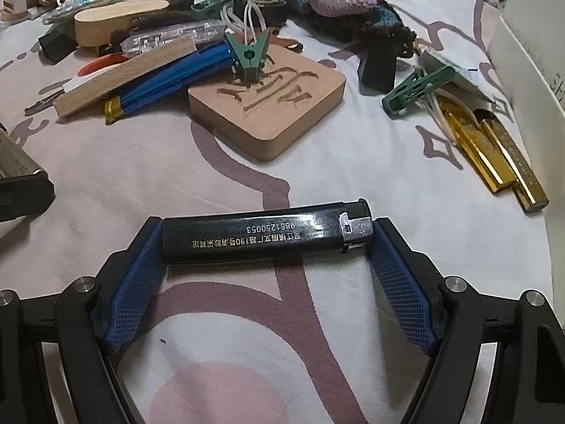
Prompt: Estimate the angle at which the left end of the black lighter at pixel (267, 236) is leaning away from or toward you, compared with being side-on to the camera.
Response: toward by 3°

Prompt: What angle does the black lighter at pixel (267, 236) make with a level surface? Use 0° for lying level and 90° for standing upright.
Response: 3°

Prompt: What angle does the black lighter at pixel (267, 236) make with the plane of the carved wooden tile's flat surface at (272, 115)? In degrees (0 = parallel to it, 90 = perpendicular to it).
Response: 1°

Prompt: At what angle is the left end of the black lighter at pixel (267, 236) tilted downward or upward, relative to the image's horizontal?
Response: down by 7°

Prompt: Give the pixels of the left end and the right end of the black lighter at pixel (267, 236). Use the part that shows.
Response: (160, 244) and (373, 219)

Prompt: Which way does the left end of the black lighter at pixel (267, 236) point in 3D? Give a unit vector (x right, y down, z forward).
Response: (-0.99, 0.12, -0.11)

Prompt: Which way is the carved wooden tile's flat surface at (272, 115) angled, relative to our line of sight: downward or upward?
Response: up

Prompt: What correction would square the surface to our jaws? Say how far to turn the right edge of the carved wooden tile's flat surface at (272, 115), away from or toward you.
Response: turn it toward me by 1°

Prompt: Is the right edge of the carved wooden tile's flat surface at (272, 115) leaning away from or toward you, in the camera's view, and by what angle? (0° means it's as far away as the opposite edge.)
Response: away by 2°

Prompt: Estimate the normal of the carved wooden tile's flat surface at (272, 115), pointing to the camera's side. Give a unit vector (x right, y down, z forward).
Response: (0.05, -0.52, -0.85)

